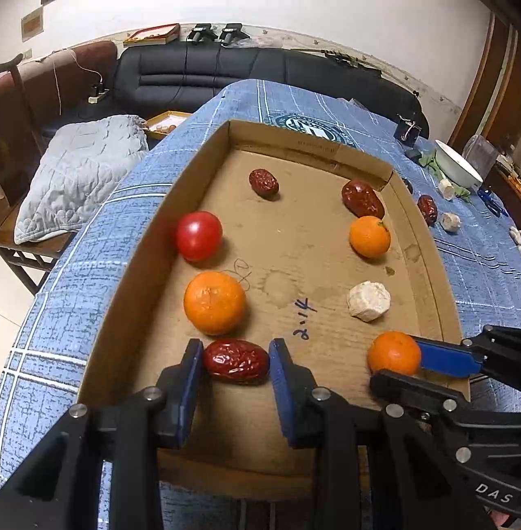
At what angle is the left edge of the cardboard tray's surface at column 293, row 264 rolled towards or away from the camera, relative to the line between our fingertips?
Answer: 6° towards the camera.
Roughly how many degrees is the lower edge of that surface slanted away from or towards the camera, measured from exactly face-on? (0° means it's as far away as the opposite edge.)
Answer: 40° towards the camera.
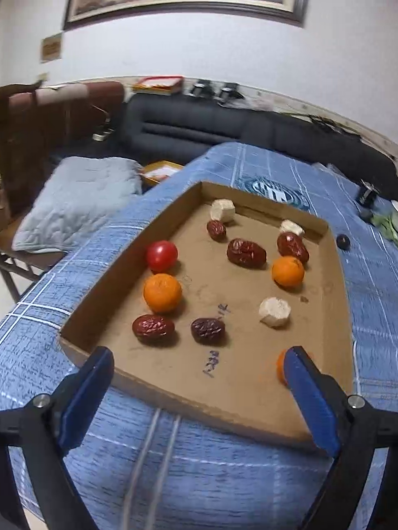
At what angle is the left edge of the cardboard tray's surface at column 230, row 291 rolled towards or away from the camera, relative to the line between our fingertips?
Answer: 8° towards the camera.
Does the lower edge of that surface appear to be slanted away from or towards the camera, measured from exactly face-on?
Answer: Towards the camera.
